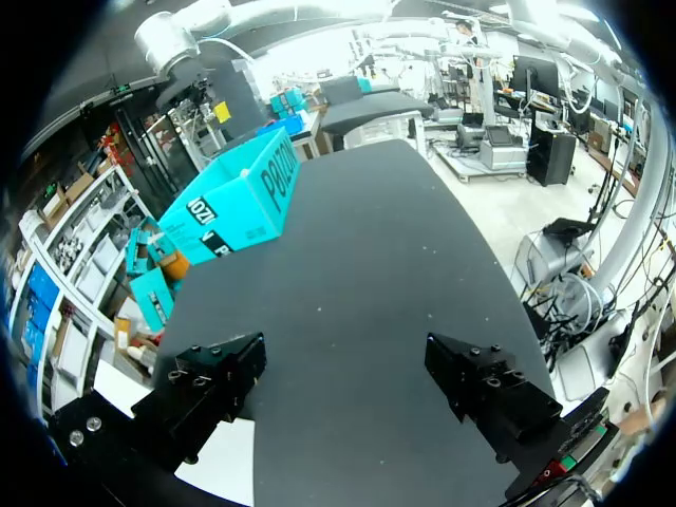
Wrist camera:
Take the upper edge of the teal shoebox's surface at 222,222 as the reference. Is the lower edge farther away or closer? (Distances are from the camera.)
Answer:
Farther away.
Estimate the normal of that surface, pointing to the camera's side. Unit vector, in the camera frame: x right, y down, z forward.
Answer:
[0.05, 0.70, -0.71]
